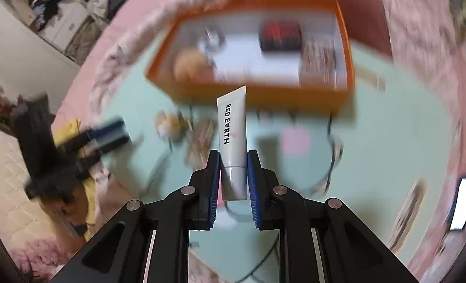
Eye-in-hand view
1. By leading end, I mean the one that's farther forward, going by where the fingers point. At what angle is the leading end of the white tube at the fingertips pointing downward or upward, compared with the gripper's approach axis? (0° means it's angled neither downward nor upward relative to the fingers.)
45° up
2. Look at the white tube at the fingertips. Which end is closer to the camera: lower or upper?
lower
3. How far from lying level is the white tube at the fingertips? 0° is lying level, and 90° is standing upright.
6°
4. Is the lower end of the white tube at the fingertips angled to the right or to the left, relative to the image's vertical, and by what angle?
1° right
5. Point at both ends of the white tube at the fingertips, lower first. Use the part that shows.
[234, 200] and [231, 86]
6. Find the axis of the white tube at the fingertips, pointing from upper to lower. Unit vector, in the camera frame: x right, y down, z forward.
x=0.02, y=0.94, z=-0.34
